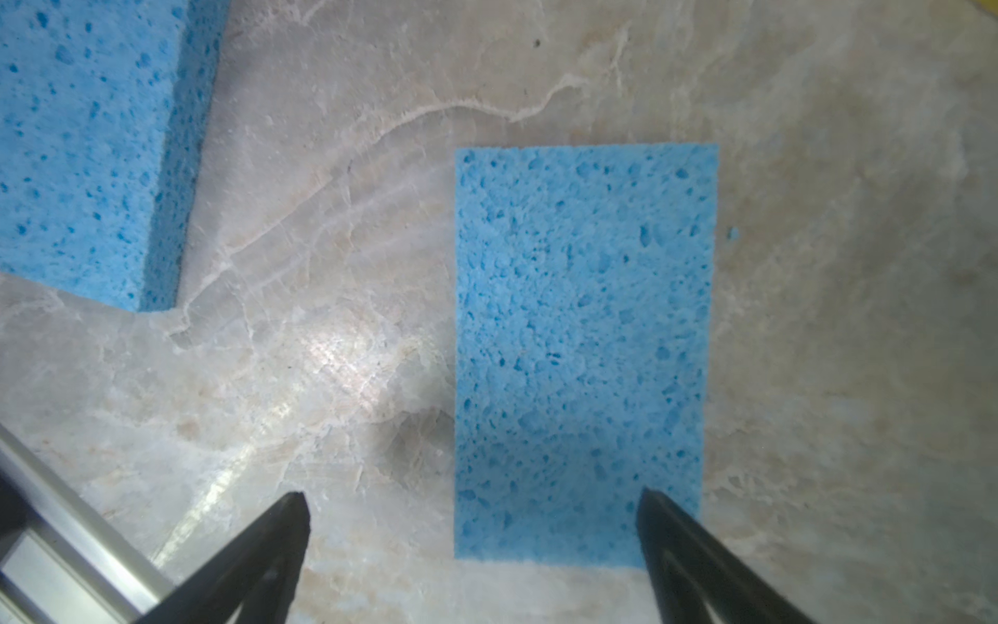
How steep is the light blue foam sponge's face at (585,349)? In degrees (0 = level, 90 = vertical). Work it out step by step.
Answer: Normal (right, down, forward): (0.02, 0.07, -1.00)
Up: (0.01, 0.07, -1.00)
Result: 0 degrees
